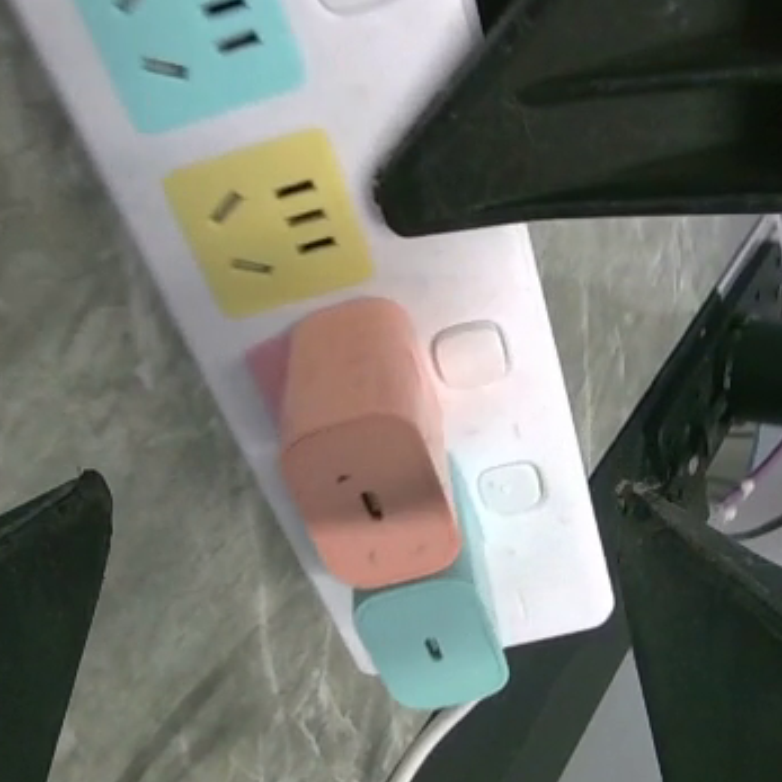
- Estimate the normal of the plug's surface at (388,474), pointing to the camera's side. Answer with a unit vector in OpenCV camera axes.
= x=0.02, y=0.53, z=-0.85
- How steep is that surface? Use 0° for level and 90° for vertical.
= 51°
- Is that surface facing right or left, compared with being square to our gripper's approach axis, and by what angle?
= 2° right
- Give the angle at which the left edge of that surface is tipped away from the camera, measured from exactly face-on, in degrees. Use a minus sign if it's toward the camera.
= -2
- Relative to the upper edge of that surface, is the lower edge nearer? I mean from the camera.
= No
